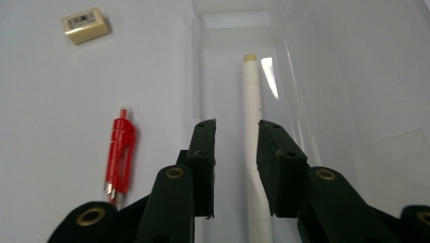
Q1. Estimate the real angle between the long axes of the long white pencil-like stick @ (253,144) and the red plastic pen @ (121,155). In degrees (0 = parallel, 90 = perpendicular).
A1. 2 deg.

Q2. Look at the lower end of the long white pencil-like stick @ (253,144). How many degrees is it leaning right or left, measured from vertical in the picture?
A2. 3 deg right.

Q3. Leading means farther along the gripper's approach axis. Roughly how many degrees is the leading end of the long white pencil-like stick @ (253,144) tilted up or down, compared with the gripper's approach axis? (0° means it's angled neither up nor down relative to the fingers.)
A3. 50 deg up.

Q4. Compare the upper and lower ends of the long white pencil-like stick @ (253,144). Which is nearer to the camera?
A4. Lower.

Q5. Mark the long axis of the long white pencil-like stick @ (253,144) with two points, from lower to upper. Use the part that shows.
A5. (257,242) and (248,54)

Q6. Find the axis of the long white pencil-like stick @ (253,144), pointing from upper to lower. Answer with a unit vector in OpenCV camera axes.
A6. [-0.02, 0.93, -0.37]

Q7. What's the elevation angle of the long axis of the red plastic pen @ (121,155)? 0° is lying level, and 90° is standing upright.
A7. 2 deg.

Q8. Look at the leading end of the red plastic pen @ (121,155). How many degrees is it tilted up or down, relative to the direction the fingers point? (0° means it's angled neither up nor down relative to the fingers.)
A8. 52 deg up.

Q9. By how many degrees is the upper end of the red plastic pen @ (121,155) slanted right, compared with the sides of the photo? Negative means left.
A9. 8

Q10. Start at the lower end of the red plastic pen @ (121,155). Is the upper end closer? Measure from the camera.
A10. No.

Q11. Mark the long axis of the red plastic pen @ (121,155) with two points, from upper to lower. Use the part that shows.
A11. (127,109) and (114,205)

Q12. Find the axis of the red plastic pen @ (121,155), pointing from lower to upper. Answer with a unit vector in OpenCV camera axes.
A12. [-0.01, -0.94, 0.35]

